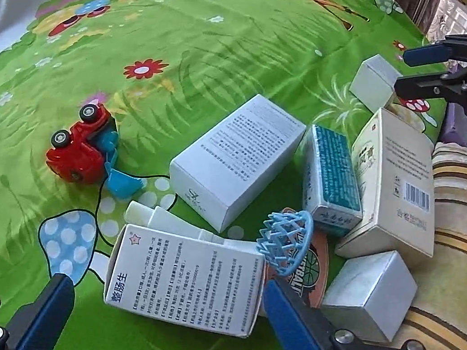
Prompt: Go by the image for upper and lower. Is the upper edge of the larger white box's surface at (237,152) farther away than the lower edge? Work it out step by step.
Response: Normal (right, down, forward): (0.16, -0.53, -0.83)
Result: Yep

